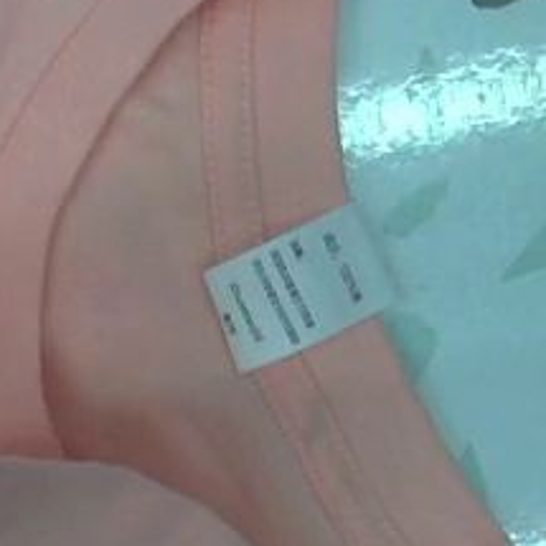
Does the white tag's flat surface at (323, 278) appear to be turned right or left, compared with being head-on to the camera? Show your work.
Normal (right, down, forward): [0.28, -0.04, -0.96]
Result: right

